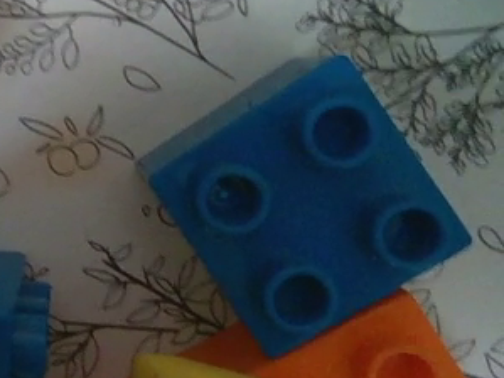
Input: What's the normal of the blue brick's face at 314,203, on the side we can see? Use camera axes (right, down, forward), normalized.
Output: (0.23, 0.14, -0.96)
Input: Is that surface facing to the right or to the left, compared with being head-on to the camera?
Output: right
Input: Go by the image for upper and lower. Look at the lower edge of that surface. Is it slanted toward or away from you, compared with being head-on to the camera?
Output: away
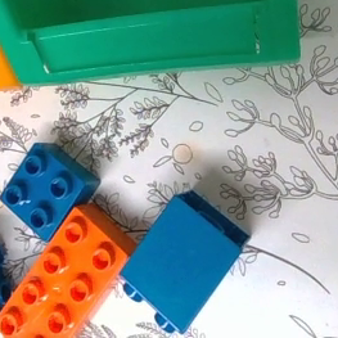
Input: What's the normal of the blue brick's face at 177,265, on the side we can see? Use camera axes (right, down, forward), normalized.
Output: (-0.24, 0.02, -0.97)
